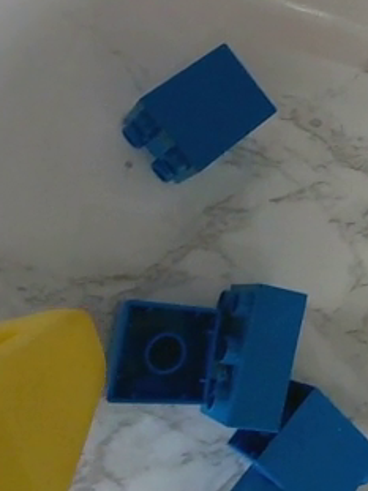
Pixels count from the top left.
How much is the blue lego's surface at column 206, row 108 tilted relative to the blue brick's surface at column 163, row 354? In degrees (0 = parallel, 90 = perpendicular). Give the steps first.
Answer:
Normal (right, down, forward): (0.25, -0.04, -0.97)
Other normal: (0.23, -0.05, -0.97)
Result: 1 degree
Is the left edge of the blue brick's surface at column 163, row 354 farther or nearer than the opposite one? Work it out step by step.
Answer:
Normal (right, down, forward): (0.23, -0.05, -0.97)
Result: nearer
